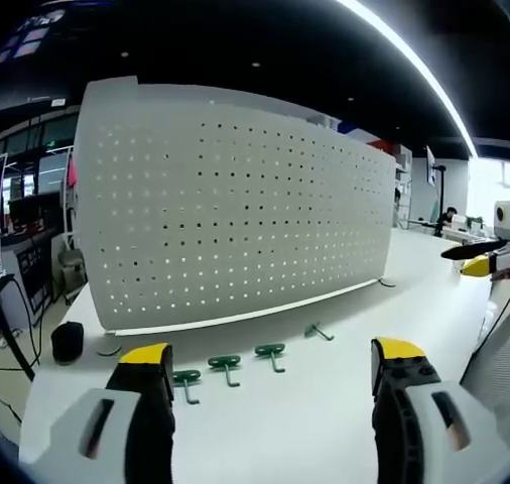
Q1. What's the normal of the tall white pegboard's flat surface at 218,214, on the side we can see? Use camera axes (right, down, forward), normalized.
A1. (0.40, 0.22, -0.89)

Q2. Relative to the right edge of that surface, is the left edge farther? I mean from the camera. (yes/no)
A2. no

